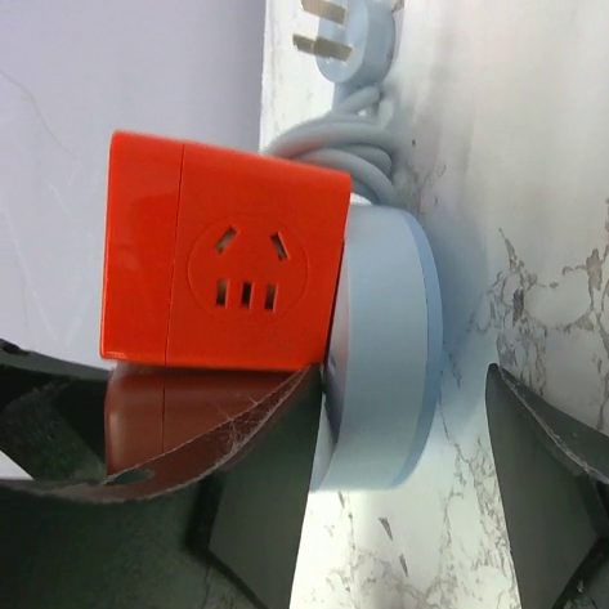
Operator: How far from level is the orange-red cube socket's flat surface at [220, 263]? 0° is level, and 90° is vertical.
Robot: 83°
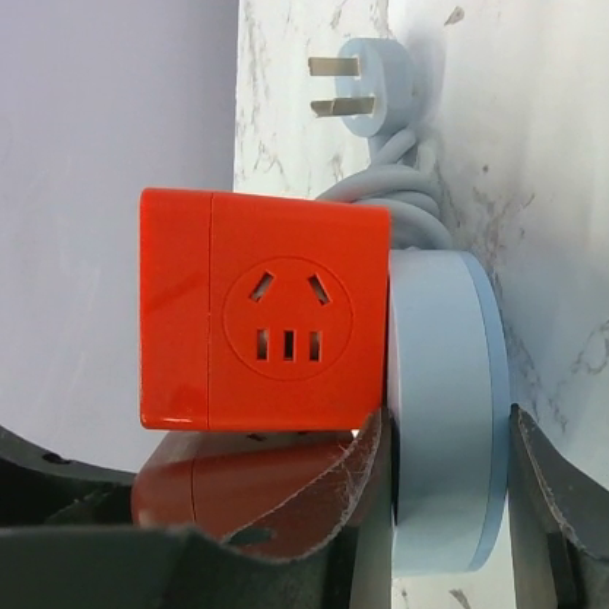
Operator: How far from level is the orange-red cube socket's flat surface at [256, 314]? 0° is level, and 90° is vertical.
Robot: 67°
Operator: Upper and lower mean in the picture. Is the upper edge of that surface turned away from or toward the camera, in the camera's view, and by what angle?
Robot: toward the camera by 8°
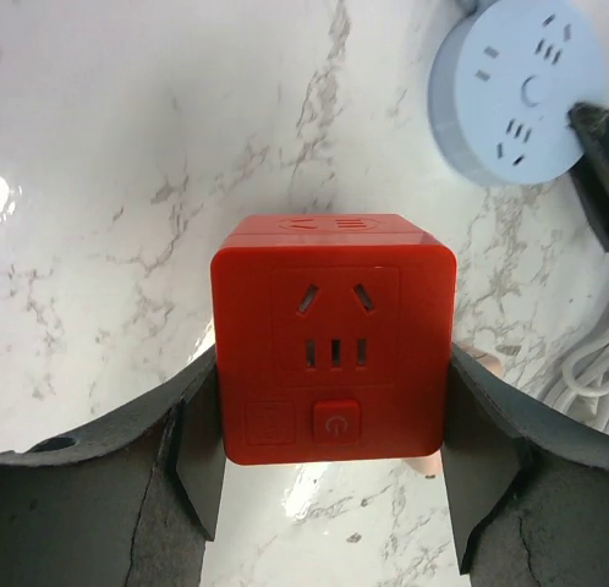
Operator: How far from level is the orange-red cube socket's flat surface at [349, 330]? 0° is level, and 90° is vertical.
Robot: 24°
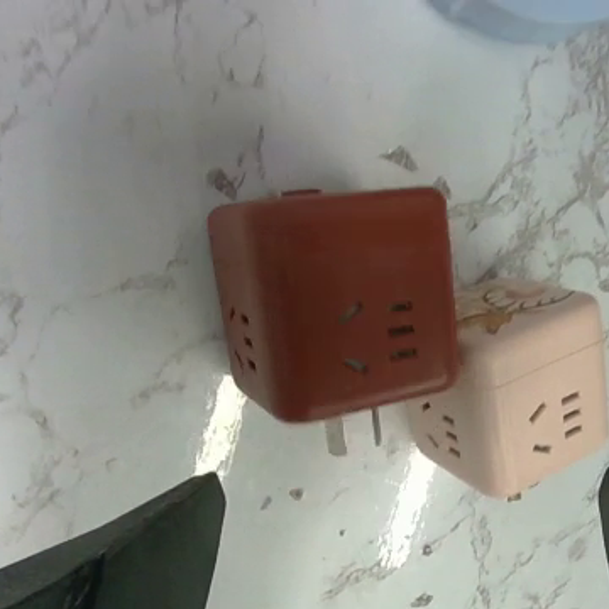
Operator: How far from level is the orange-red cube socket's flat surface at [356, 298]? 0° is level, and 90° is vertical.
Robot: 3°
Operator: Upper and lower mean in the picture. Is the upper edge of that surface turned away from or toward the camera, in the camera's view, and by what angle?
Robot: toward the camera by 7°
